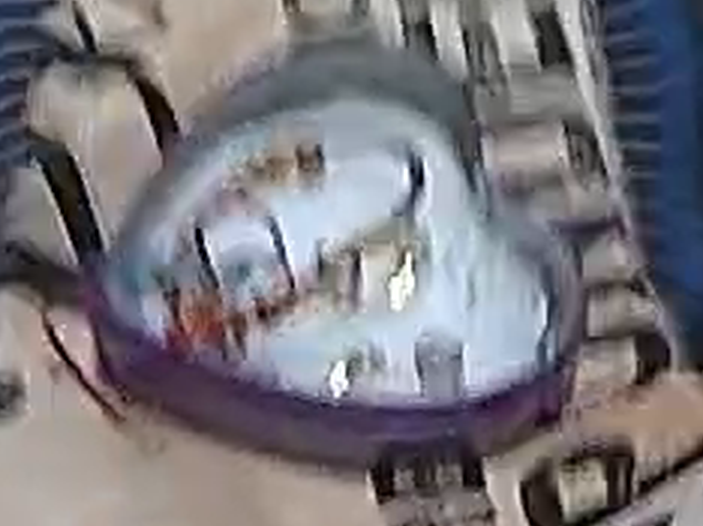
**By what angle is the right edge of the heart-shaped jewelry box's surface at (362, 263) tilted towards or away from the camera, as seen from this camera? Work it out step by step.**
Normal (right, down, forward): x=0.11, y=-0.54, z=-0.84
Result: Away from the camera by 7 degrees

